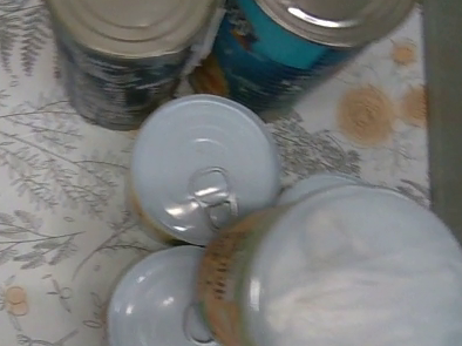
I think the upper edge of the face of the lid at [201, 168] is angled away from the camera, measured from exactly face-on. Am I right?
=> yes
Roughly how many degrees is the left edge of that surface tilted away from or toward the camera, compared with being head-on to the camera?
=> toward by 13 degrees
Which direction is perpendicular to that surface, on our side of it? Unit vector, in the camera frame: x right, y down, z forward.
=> (0.28, -0.15, -0.95)
